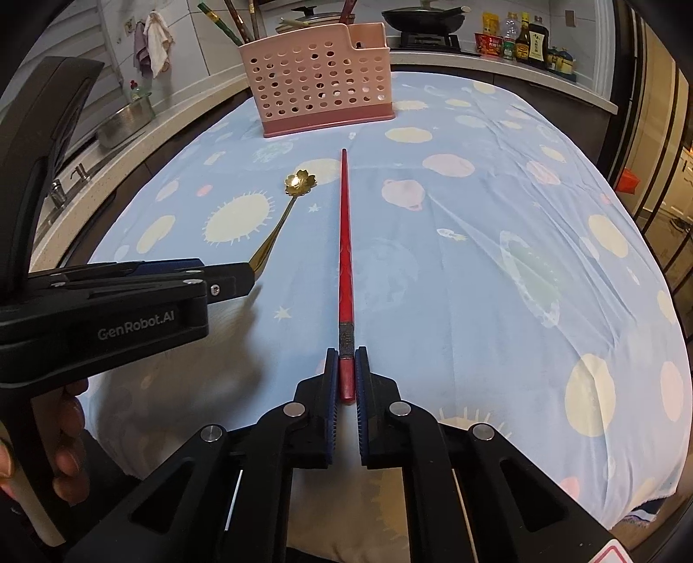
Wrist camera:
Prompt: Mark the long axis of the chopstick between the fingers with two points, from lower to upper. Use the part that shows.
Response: 347,404 and 344,149

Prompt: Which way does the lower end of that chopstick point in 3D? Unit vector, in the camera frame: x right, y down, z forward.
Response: (0.01, 0.79, -0.62)

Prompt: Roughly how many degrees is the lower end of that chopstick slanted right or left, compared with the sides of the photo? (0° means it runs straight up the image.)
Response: 1° right.

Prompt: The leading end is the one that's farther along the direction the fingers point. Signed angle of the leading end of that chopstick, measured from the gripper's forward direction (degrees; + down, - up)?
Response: -39

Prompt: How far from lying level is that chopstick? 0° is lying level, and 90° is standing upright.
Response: 1°.

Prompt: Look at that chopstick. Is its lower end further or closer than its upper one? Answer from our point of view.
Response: Closer.

